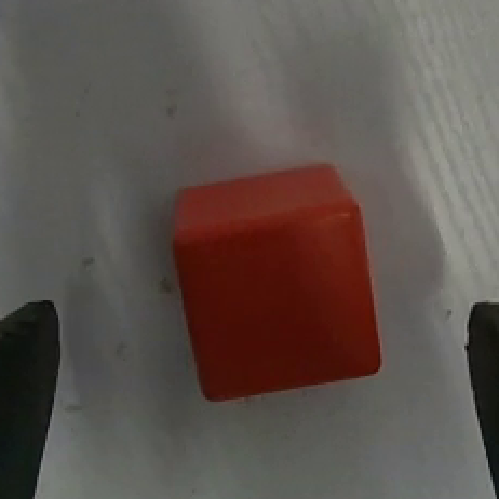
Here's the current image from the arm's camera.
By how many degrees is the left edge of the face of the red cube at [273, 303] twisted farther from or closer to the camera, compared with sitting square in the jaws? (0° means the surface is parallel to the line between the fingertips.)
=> 6° closer
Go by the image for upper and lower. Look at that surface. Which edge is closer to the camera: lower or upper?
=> upper
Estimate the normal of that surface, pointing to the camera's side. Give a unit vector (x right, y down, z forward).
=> x=0.07, y=0.34, z=-0.94
